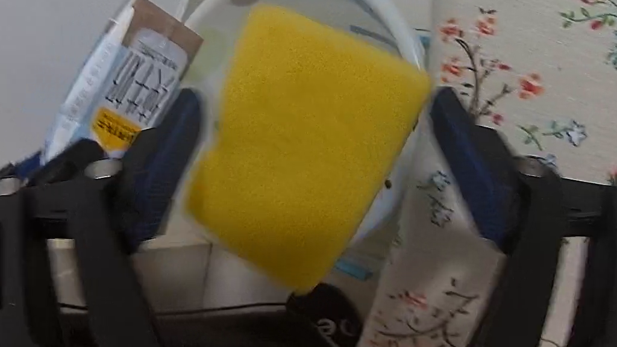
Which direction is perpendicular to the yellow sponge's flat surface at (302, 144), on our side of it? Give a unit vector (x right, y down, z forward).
x=-0.24, y=0.28, z=-0.93
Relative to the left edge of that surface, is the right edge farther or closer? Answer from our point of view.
closer
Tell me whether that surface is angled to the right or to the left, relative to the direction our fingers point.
left
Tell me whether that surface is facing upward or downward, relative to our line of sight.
down
